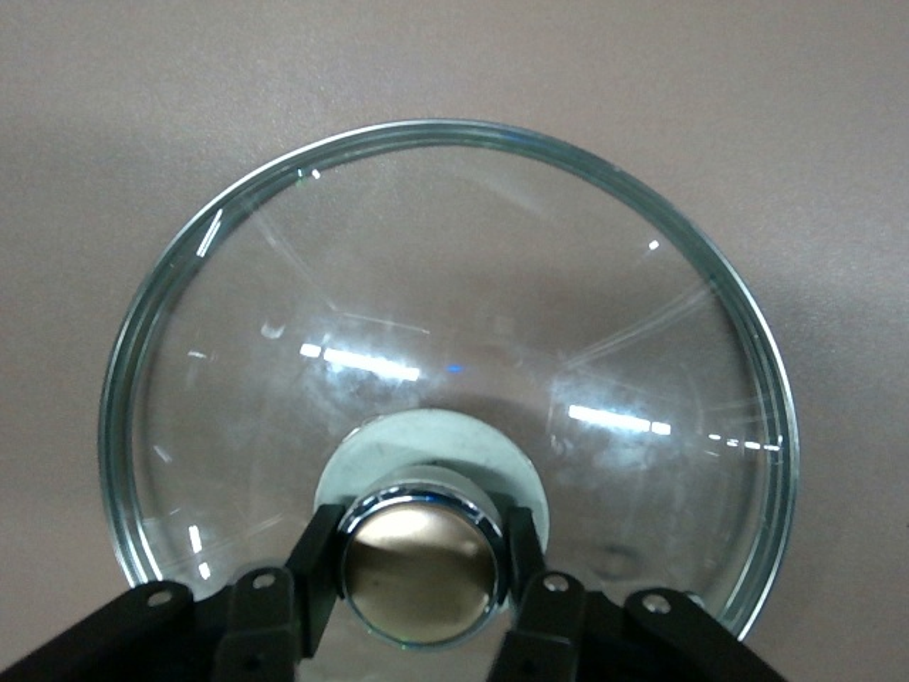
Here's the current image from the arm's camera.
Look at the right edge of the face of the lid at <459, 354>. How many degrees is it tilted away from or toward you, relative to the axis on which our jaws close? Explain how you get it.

Normal (right, down, forward): [-0.06, 0.16, -0.99]
Line between the fingertips: [1.00, -0.02, -0.01]
Result: 3 deg toward me

